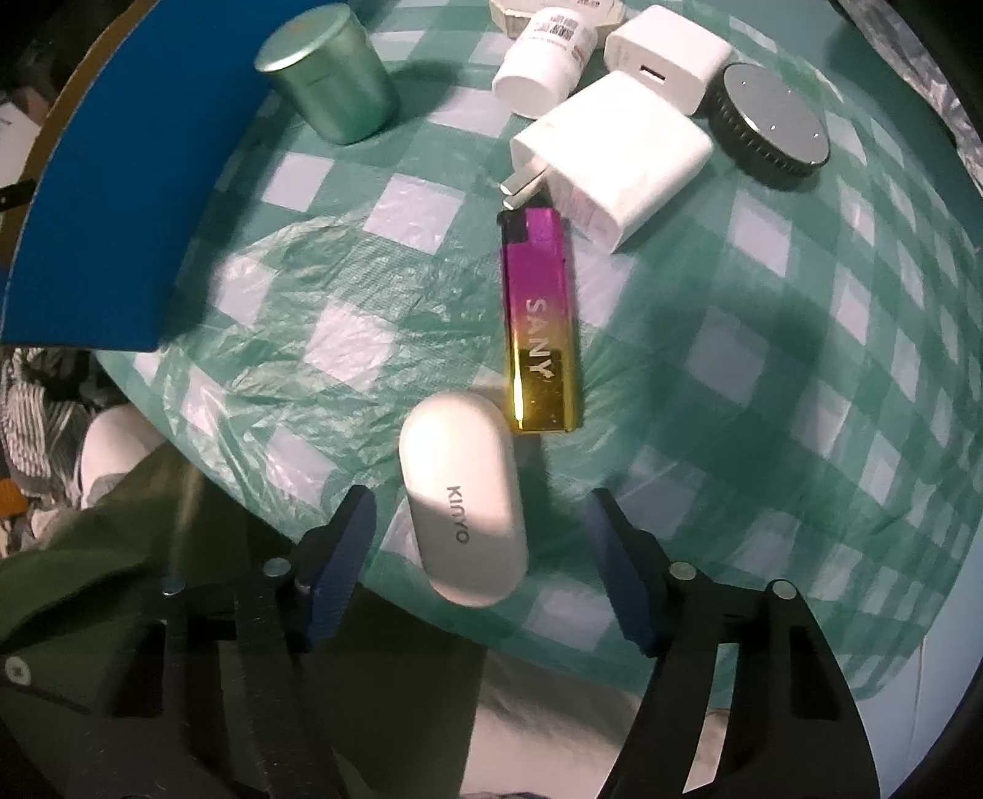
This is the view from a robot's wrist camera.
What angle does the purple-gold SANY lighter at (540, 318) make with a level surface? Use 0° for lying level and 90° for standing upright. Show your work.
Ends: upper (527, 204); lower (548, 433)
Axis, lower to upper (right, down, forward): x=-0.07, y=-1.00, z=-0.03
Up: x=-0.10, y=0.05, z=-0.99
Result: 1 degree
